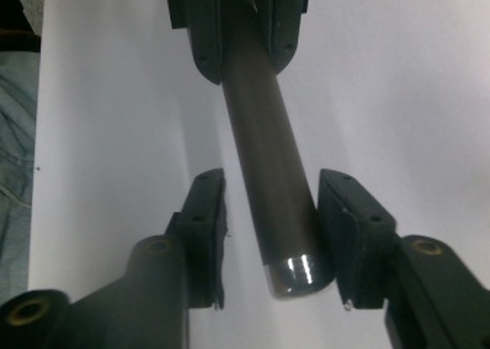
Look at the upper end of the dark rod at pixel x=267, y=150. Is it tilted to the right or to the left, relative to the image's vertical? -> Left
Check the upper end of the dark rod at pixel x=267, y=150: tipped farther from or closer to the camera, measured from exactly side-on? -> Farther
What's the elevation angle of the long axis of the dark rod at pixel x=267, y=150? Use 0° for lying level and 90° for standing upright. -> 6 deg
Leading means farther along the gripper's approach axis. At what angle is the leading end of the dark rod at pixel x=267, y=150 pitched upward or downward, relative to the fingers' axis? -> 54 deg up
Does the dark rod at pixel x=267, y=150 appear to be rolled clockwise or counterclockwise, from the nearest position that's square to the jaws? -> CCW
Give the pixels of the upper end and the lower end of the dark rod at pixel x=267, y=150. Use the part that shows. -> x=227, y=0 and x=305, y=294
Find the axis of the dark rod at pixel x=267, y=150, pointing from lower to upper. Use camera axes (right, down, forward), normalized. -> x=-0.22, y=-0.93, z=0.30
